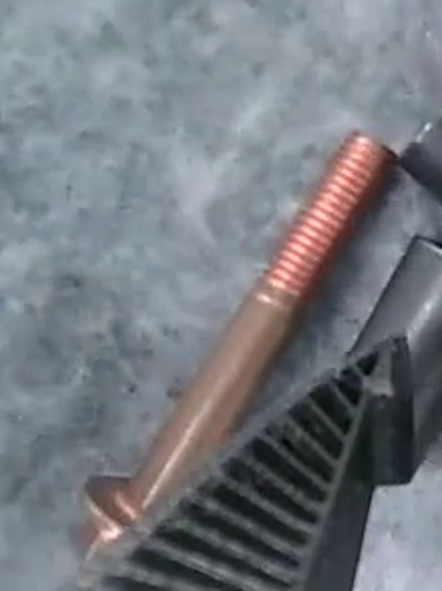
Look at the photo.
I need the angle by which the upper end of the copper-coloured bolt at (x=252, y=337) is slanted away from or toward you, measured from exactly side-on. 7 degrees toward
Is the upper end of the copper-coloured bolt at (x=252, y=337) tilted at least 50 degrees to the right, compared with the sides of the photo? No
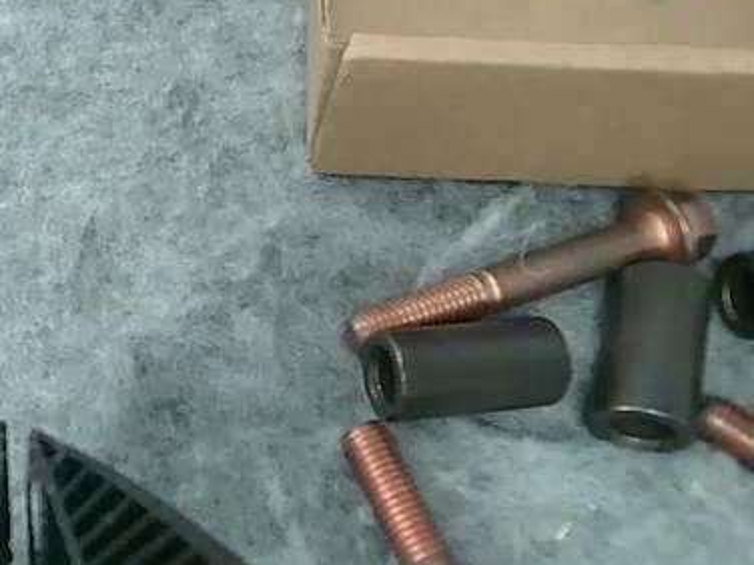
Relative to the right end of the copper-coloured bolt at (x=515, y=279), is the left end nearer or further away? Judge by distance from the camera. Nearer
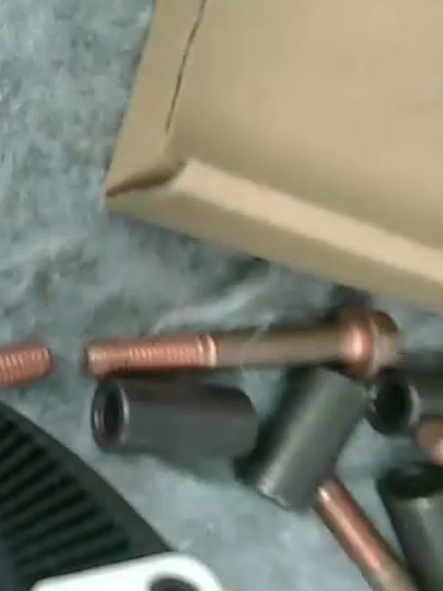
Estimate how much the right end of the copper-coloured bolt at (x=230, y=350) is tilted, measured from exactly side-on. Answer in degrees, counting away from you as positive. 24
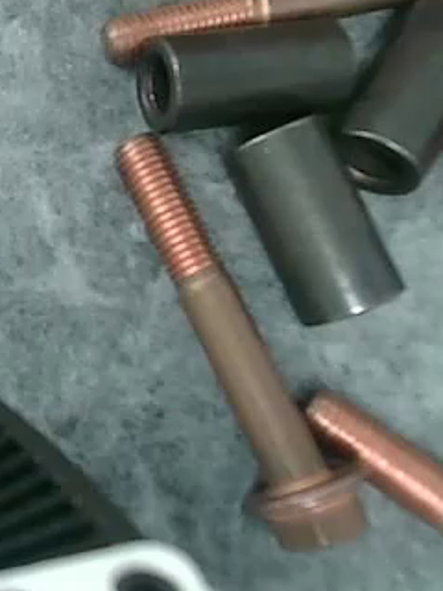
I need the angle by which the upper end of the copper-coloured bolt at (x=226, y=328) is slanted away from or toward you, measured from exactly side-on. 2 degrees away
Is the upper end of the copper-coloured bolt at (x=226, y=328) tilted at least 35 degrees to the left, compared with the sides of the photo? No
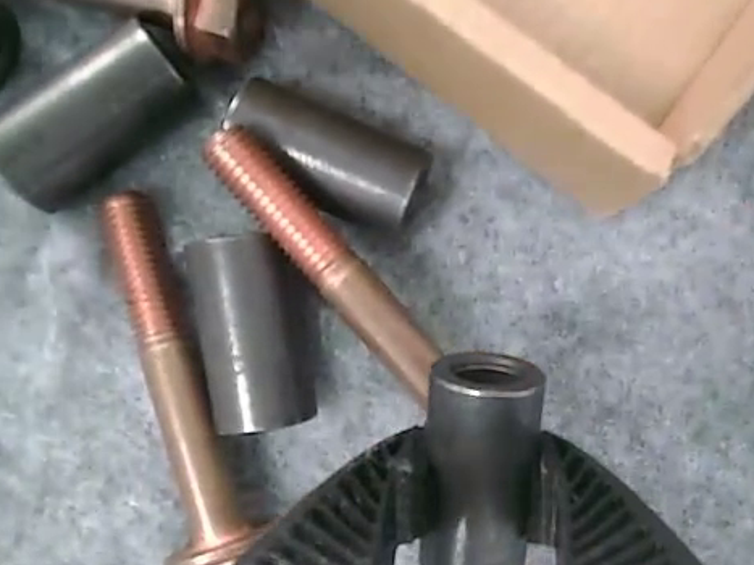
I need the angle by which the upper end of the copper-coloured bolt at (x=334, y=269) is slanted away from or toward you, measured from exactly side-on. 5 degrees away
